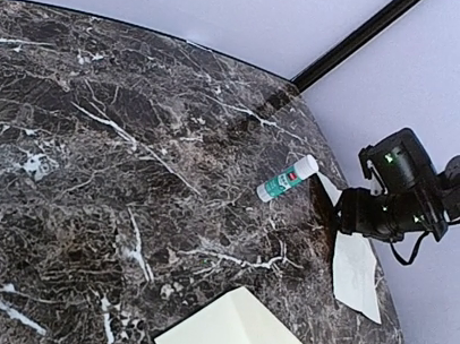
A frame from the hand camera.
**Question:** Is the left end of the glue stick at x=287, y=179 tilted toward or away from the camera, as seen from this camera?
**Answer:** Away

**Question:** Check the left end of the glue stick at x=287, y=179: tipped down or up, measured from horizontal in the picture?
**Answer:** Down

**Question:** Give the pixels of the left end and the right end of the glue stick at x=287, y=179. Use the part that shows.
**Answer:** x=259, y=197 and x=316, y=160

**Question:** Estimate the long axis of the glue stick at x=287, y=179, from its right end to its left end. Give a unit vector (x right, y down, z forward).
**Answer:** (-0.70, 0.50, 0.51)

